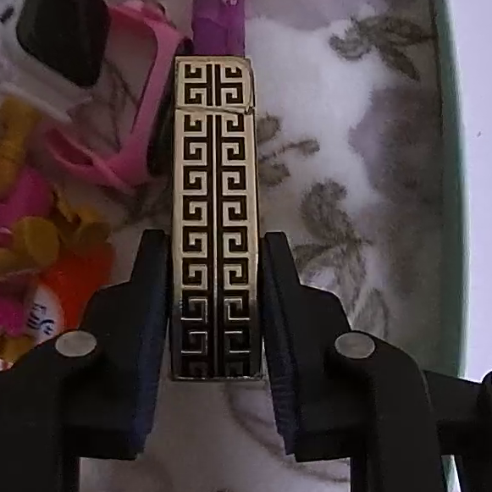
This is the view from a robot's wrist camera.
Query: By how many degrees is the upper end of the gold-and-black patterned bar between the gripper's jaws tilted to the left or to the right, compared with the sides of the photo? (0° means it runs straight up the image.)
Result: 0 deg
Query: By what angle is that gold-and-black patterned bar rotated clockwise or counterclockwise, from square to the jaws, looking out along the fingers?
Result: 0 deg
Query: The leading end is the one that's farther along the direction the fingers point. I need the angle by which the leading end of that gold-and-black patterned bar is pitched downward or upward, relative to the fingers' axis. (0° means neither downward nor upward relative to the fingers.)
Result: 48 deg upward
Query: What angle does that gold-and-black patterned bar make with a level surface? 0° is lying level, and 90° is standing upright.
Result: 5 deg
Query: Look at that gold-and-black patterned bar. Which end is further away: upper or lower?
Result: The upper end
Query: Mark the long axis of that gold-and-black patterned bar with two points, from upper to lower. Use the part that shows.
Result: (217, 56) and (218, 380)
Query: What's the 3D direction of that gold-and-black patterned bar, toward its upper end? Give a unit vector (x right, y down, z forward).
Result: (-0.02, -0.98, 0.21)
